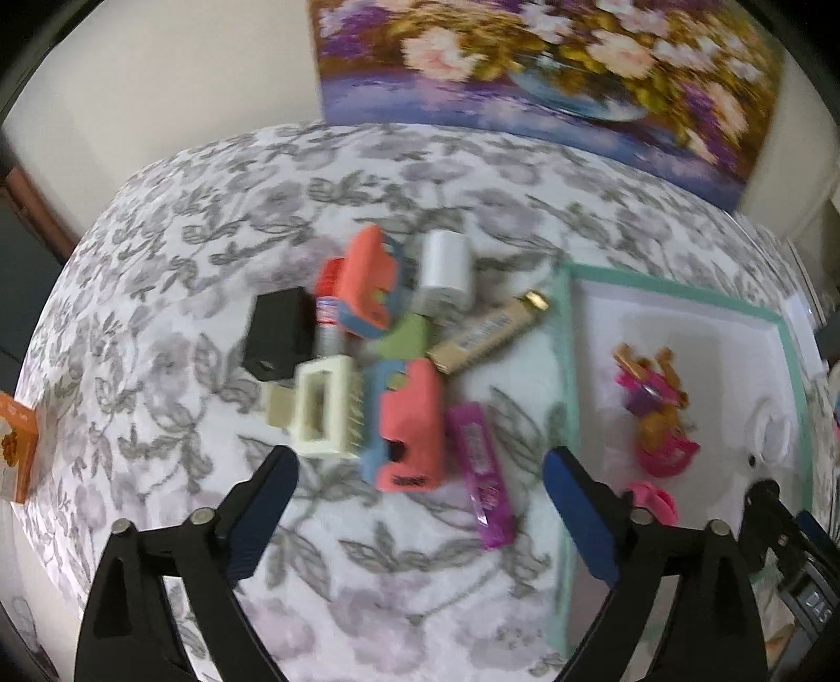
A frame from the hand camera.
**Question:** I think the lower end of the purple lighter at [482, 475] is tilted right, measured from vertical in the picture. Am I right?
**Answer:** Yes

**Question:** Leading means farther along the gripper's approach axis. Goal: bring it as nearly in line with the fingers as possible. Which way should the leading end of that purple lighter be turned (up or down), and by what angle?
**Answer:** Turn it 51° down

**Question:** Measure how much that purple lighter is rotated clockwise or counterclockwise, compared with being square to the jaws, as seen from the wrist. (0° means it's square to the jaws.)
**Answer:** 19° counterclockwise

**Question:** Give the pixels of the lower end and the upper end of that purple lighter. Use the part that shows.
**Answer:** [503, 545] and [459, 404]

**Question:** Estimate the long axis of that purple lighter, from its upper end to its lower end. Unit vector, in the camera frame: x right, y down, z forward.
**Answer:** [0.27, 0.86, -0.44]

